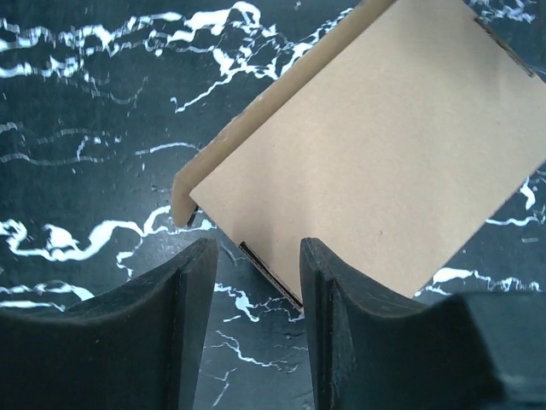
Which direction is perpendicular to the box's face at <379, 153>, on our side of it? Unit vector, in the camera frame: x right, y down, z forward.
[0.02, -0.07, -1.00]
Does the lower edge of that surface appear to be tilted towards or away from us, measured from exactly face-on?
towards
